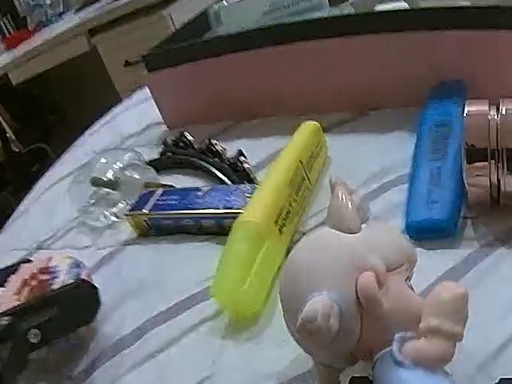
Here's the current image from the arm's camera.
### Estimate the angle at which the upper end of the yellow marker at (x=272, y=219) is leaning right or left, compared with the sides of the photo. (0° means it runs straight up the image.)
Right by 26°

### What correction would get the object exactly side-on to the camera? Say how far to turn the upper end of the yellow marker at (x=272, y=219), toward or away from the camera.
Turn it toward the camera by 40°

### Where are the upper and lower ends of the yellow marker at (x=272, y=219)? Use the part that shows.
(x=321, y=124) and (x=227, y=317)

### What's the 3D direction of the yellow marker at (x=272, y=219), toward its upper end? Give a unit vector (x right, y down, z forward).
(0.38, -0.67, 0.64)

